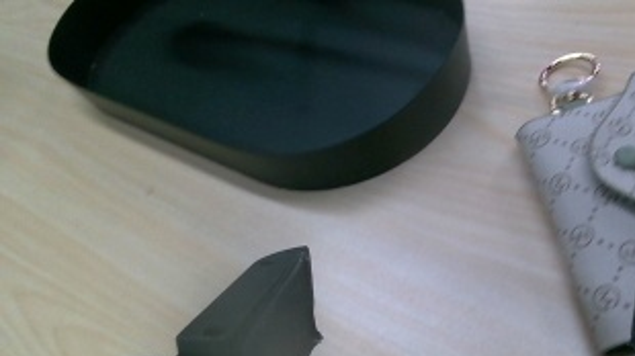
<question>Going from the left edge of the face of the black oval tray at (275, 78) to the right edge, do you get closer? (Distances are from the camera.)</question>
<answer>yes</answer>
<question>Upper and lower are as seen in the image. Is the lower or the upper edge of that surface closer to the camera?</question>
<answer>lower</answer>
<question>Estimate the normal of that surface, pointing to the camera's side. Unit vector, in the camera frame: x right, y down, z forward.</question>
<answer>[-0.41, -0.57, -0.71]</answer>
